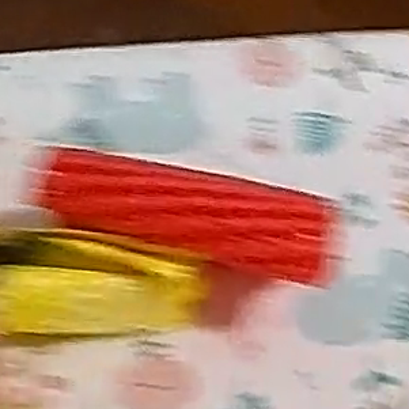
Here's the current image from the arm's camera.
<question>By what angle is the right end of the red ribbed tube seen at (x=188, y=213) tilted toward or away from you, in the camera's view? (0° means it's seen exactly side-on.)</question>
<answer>Away by 5 degrees</answer>
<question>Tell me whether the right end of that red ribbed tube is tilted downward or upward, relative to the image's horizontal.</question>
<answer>Down</answer>
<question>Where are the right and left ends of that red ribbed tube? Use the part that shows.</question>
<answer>(x=335, y=251) and (x=37, y=176)</answer>
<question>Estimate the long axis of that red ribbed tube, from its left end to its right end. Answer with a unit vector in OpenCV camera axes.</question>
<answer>x=0.97, y=0.23, z=0.09</answer>
